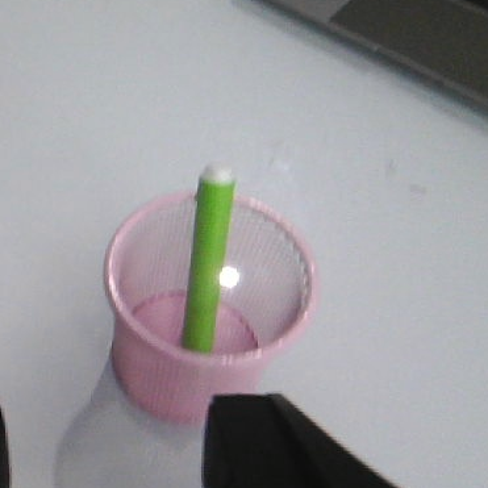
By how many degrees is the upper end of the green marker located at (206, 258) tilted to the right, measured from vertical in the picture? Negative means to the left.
6
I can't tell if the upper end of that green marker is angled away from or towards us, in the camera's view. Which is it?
towards
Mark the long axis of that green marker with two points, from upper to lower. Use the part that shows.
(217, 165) and (196, 351)
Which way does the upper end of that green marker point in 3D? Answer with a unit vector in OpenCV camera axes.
(0.12, -0.88, -0.46)
